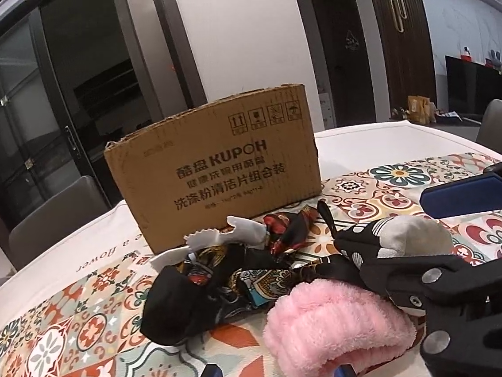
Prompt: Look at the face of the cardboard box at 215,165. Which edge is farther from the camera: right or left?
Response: right

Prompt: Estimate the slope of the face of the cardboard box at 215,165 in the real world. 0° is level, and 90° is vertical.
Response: 89 deg

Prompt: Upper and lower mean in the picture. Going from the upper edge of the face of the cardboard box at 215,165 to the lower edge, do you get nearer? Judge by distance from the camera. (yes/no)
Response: no

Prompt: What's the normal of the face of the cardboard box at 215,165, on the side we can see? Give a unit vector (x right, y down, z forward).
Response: [0.25, 0.33, -0.91]

